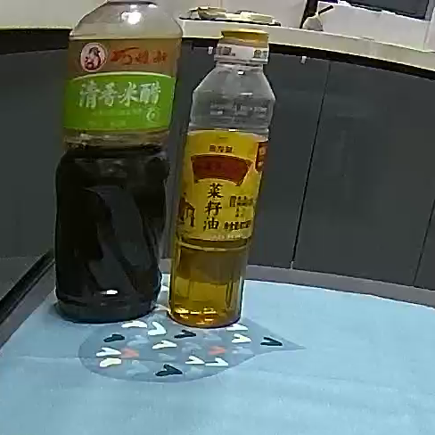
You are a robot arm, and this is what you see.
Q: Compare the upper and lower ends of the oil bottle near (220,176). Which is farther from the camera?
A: Lower.
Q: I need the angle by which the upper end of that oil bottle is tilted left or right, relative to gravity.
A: 0 degrees.
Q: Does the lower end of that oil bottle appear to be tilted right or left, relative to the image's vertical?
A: Left.
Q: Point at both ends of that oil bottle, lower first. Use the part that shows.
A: (202,327) and (246,27)
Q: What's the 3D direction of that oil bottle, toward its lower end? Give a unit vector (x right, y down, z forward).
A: [-0.10, 0.97, 0.22]
